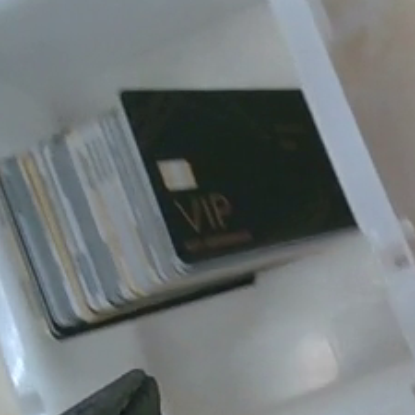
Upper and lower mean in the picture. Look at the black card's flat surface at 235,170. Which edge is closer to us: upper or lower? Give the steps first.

Normal (right, down, forward): [0.57, -0.36, -0.73]
Result: lower

